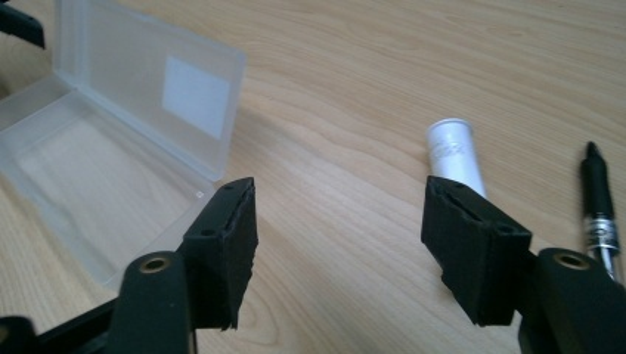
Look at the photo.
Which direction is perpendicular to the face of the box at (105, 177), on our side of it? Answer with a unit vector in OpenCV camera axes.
x=-0.09, y=-0.61, z=-0.79
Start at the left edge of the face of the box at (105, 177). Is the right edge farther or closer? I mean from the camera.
closer
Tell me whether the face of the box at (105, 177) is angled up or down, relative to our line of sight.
up
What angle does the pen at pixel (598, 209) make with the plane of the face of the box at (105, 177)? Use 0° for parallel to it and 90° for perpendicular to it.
2°
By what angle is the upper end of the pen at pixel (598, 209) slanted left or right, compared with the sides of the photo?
7° left
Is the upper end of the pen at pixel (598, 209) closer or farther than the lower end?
farther
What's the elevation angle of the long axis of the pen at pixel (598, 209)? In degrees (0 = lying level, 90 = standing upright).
2°
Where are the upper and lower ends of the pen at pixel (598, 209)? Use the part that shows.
(590, 142) and (607, 281)
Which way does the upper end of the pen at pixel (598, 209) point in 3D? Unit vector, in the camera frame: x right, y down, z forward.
x=0.36, y=-0.78, z=0.51
